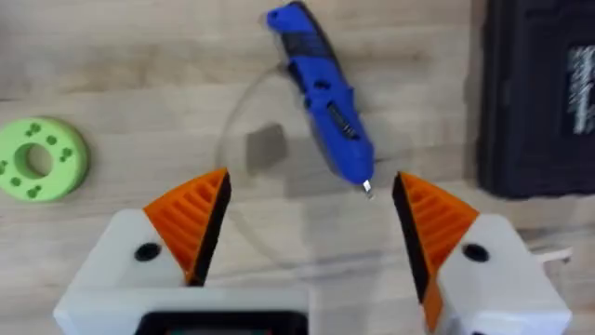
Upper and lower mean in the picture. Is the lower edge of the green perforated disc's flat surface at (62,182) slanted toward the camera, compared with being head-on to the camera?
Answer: no
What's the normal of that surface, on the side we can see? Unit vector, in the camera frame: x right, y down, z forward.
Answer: [0.09, 0.15, -0.98]
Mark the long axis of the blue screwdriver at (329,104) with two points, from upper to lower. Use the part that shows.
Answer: (289,1) and (366,198)
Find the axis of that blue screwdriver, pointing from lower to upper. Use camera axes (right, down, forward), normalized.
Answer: [-0.38, -0.92, -0.12]
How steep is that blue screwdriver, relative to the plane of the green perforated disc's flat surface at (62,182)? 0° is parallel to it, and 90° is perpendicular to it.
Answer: 3 degrees
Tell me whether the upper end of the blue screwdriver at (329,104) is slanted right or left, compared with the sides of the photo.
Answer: left
